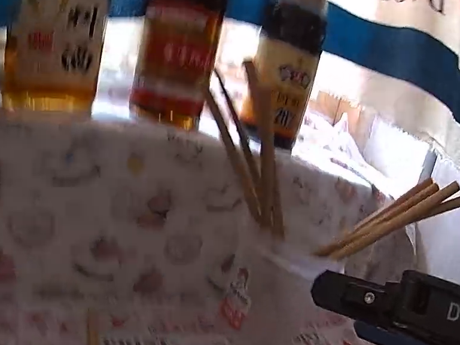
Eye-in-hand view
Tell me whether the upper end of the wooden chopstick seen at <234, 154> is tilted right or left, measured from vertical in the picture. left
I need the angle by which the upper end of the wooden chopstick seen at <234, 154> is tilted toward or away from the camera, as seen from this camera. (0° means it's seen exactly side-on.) toward by 28°
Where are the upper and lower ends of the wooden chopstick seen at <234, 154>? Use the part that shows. <203, 87> and <259, 222>
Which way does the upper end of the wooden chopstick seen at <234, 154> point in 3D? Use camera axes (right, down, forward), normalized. x=-0.33, y=-0.81, z=-0.49
